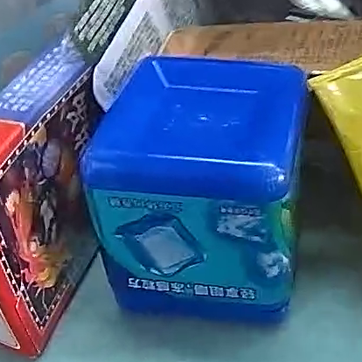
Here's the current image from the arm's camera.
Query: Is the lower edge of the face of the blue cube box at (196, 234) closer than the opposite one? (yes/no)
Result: no
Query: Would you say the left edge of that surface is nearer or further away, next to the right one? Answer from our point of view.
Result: further away
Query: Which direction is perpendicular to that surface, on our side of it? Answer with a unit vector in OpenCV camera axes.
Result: [-0.24, 0.61, -0.75]
